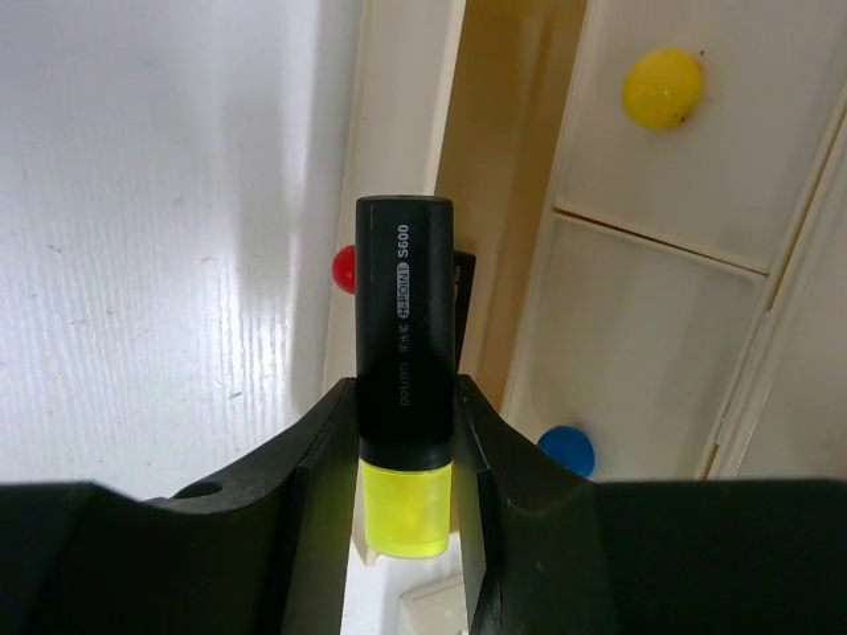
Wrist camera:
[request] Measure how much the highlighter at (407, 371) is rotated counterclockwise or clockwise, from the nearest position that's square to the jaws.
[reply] clockwise by 4 deg
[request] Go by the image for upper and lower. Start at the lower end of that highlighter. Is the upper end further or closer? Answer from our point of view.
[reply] closer
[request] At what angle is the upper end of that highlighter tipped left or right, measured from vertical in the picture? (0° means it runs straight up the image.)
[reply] right by 2 deg
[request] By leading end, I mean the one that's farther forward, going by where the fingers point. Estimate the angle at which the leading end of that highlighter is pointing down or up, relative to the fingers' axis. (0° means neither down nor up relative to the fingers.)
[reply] up by 50 deg
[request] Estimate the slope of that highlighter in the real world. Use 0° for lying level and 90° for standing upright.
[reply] 12 deg
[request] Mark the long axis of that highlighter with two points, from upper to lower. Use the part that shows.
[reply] (413, 196) and (401, 557)
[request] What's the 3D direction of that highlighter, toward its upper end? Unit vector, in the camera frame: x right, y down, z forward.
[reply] (0.04, -0.99, -0.17)
